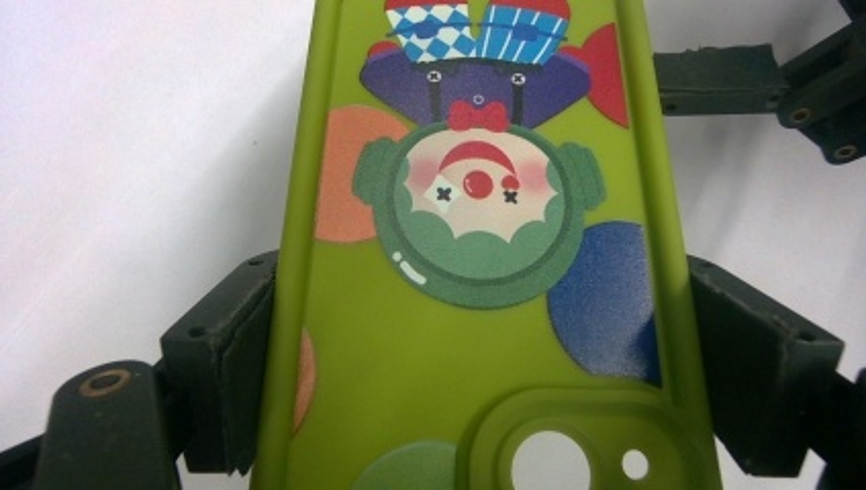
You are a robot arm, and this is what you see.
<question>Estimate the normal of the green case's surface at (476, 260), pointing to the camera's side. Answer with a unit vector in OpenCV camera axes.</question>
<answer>[-0.01, -0.26, -0.97]</answer>
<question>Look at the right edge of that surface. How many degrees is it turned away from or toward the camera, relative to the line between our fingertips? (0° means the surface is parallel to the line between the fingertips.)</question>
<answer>Toward the camera by 1°</answer>
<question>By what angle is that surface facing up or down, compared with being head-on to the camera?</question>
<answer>Up by 13°</answer>
